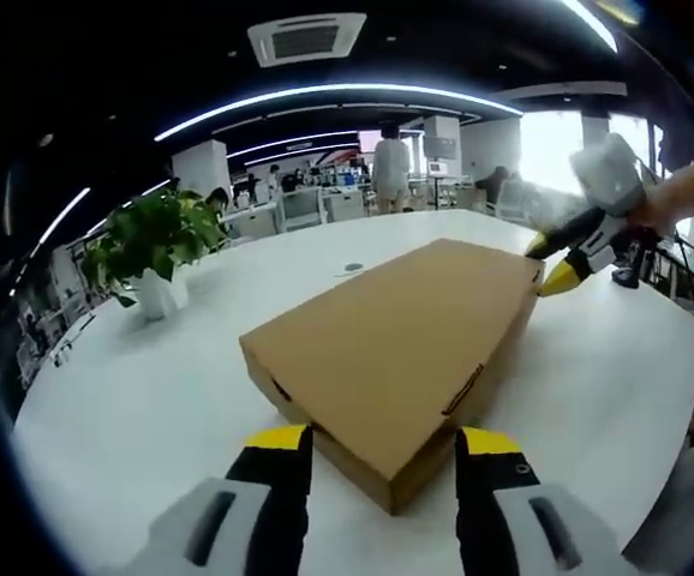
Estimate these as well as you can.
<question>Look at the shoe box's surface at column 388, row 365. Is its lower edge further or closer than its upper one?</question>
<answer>closer</answer>
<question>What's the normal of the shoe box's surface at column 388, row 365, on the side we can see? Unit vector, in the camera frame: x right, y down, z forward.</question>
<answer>[-0.13, -0.89, -0.44]</answer>
